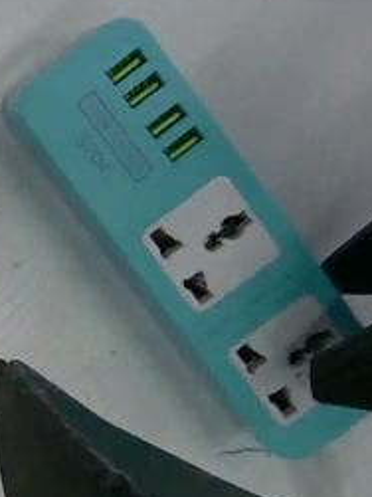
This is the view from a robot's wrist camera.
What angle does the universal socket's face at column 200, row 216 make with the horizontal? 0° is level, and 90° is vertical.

9°

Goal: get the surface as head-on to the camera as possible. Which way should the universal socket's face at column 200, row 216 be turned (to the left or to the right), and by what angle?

turn it left by 31°

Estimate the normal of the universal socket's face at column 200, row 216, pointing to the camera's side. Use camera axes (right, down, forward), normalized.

(0.50, -0.05, -0.86)

